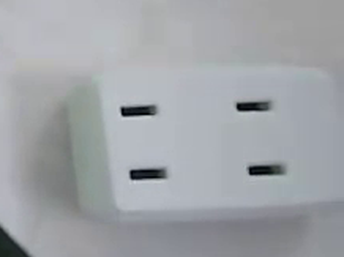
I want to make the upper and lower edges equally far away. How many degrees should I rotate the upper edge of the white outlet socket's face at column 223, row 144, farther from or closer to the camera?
Turn it closer to the camera by 7 deg.
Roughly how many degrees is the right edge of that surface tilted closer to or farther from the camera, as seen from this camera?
Farther by 18 deg.
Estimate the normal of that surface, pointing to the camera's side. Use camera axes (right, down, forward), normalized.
x=0.26, y=-0.13, z=-0.96
